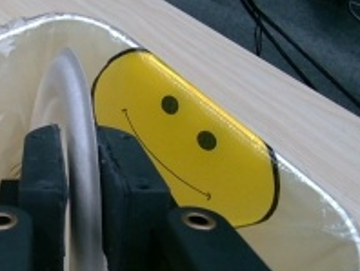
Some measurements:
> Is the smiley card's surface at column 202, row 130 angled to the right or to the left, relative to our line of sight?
left
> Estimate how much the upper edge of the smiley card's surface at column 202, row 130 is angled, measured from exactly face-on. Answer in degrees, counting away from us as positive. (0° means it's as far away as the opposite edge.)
-11
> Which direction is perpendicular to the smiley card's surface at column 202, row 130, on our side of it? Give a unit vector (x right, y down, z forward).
[-0.44, 0.18, -0.88]
